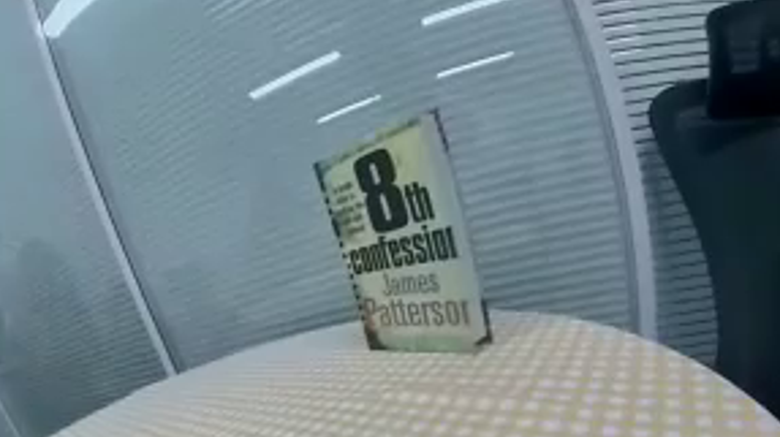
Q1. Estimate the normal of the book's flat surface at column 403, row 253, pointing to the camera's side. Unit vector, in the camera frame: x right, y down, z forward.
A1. x=-0.64, y=0.18, z=-0.75

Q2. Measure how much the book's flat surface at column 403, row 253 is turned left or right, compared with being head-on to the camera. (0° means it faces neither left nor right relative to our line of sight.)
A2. Left by 40 degrees.

